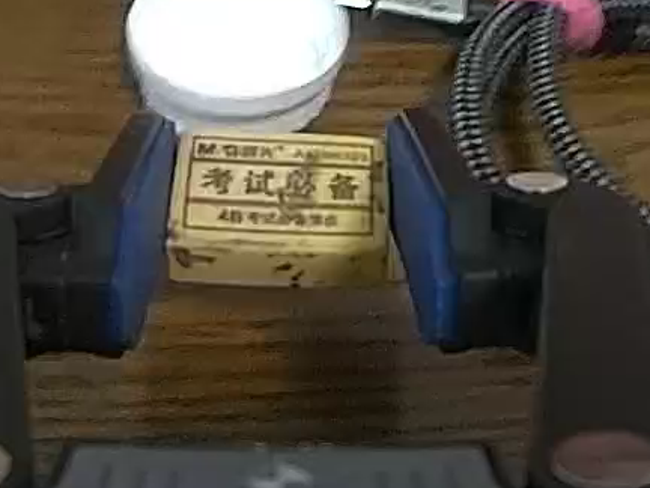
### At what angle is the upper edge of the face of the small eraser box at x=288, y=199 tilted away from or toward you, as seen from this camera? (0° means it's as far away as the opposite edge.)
31° away

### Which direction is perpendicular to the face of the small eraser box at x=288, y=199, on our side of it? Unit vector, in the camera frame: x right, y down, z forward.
(0.02, -0.48, -0.87)

